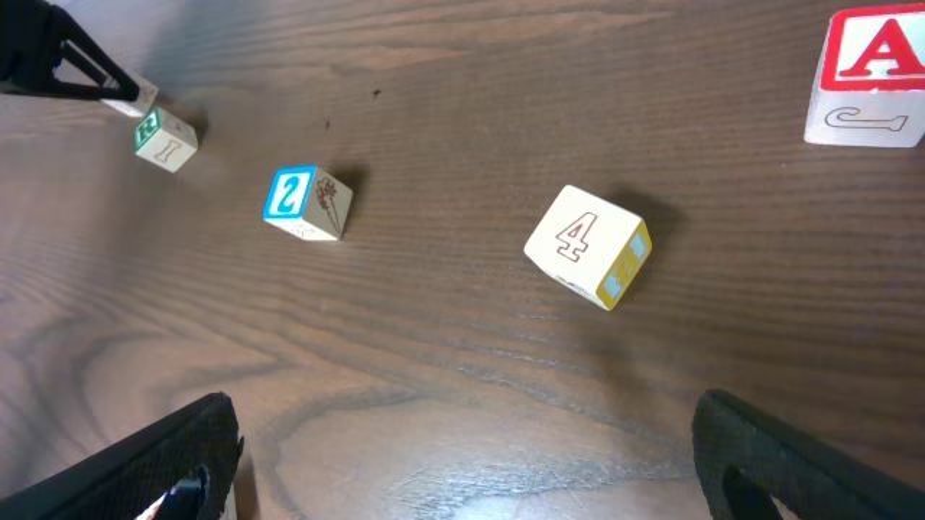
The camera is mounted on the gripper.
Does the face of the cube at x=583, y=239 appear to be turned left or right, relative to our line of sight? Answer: left
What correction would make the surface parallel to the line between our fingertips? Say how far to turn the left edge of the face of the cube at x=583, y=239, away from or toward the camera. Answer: turn it 26 degrees toward the camera
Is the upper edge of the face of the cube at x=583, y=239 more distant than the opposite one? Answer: yes
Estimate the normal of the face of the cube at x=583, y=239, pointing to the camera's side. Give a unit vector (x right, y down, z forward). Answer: [-0.43, -0.28, -0.86]
